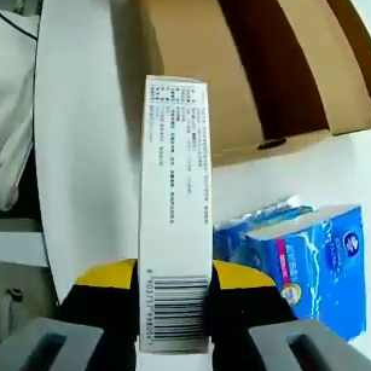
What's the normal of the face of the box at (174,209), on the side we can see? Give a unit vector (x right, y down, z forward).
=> [0.15, -0.15, -0.98]
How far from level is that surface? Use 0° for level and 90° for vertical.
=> 6 degrees.
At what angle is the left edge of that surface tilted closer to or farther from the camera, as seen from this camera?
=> 6 degrees closer to the camera.
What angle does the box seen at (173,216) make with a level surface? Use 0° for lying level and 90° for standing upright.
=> 4 degrees.
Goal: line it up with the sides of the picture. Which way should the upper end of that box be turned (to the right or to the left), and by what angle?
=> Turn it 1 degree to the left.
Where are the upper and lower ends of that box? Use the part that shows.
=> (174,76) and (171,353)
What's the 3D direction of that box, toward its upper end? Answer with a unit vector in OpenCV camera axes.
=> [0.00, -0.99, 0.15]
